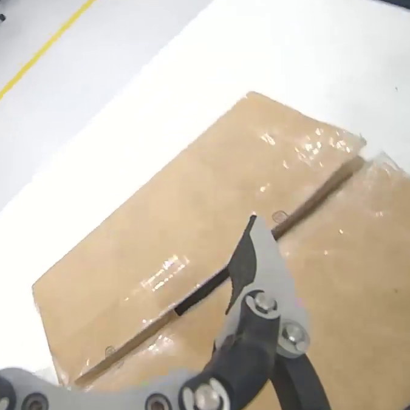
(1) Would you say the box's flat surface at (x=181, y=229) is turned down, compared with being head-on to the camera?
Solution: Nope.
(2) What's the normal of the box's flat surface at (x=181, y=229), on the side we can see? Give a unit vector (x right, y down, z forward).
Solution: (-0.22, -0.37, -0.90)
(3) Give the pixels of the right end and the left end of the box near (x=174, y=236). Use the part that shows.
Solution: (x=320, y=103) and (x=41, y=352)
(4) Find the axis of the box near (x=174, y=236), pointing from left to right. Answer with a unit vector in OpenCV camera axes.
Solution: (0.72, -0.68, 0.11)
